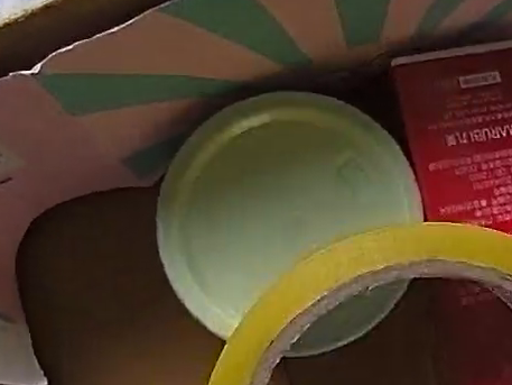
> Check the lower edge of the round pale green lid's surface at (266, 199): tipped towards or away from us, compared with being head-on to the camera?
towards
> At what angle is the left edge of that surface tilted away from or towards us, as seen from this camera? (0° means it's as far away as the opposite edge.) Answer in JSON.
{"direction": "away", "degrees": 3}
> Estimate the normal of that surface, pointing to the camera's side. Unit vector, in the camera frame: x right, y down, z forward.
(-0.07, -0.17, -0.98)
